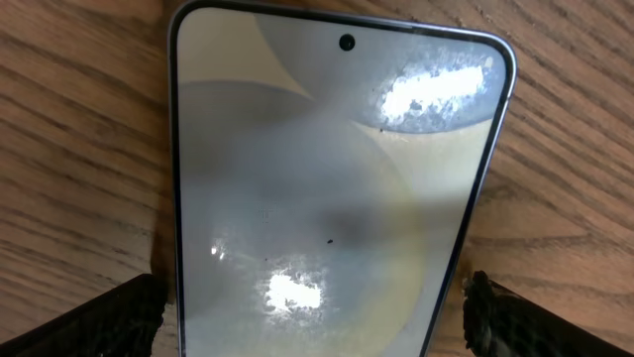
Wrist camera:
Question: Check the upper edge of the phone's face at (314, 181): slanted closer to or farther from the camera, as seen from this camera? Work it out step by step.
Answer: Normal (right, down, forward): [-0.01, 0.35, -0.94]
Result: Closer.

